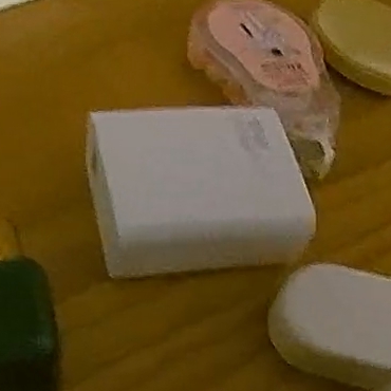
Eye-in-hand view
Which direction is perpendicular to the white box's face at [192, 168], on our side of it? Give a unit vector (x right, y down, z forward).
x=0.21, y=-0.54, z=-0.82

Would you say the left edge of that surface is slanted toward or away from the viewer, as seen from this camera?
Toward the viewer

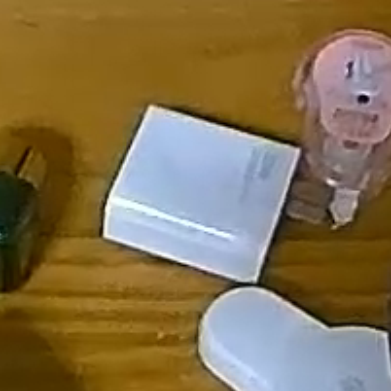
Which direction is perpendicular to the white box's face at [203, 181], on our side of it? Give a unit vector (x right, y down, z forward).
x=0.09, y=-0.53, z=-0.84

